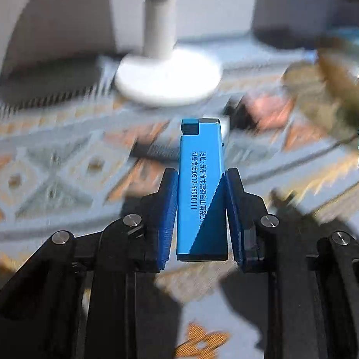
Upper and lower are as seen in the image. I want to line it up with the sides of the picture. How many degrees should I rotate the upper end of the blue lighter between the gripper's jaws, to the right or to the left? turn it 2 deg to the right
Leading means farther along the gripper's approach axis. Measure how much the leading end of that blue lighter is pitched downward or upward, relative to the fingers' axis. 36 deg upward
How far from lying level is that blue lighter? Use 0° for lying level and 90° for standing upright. 10 deg
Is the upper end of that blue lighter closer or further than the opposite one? further
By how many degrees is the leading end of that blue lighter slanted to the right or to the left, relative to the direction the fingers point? 2 deg to the left
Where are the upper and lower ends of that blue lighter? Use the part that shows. <197, 118> and <203, 261>
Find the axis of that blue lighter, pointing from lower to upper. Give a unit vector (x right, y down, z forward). (0.01, -0.92, 0.39)
